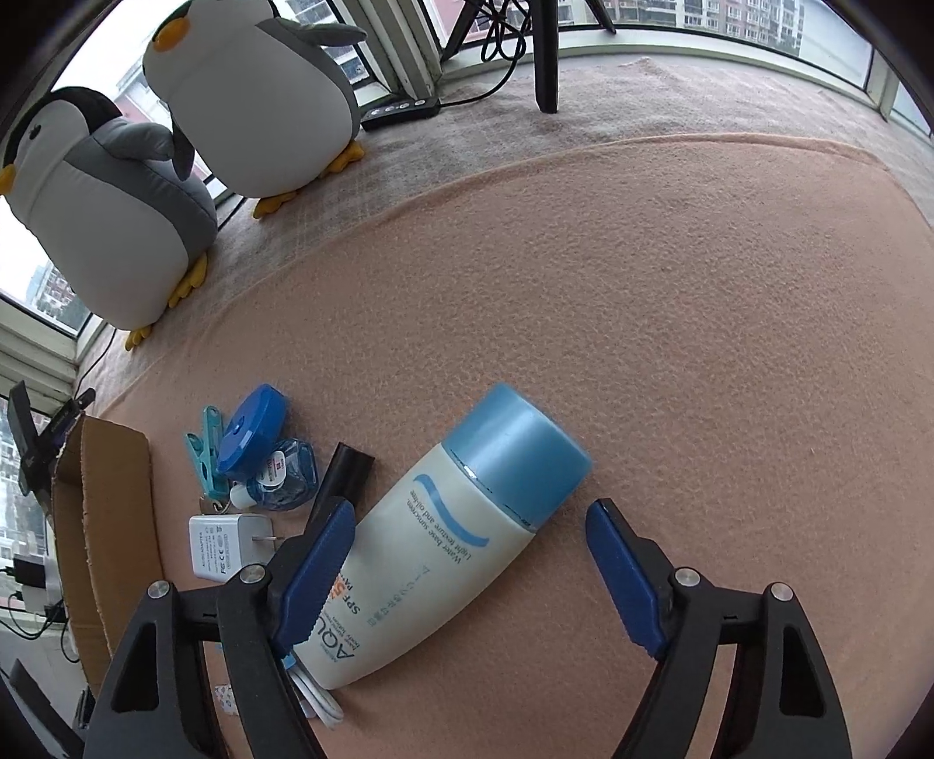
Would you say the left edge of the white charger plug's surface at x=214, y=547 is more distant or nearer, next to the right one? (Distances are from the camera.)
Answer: More distant.
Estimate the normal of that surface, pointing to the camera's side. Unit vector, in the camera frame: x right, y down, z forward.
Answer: [-0.26, -0.33, -0.91]
